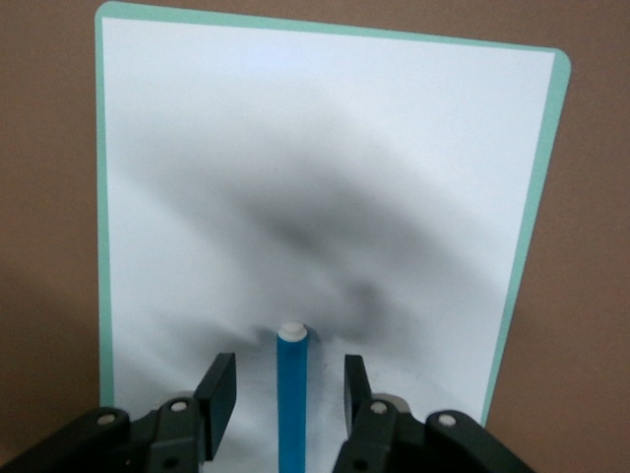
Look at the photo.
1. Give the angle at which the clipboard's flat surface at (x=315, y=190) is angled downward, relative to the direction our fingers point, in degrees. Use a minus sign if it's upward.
5
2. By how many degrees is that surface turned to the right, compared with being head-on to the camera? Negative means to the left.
-3
